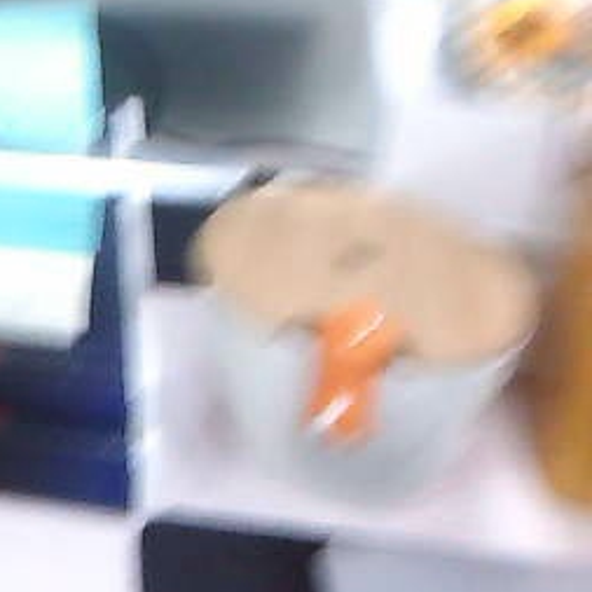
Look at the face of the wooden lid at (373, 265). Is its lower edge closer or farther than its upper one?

Closer

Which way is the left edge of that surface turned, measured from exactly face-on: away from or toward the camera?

Toward

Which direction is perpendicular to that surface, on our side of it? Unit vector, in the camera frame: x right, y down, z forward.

(0.16, -0.79, -0.58)

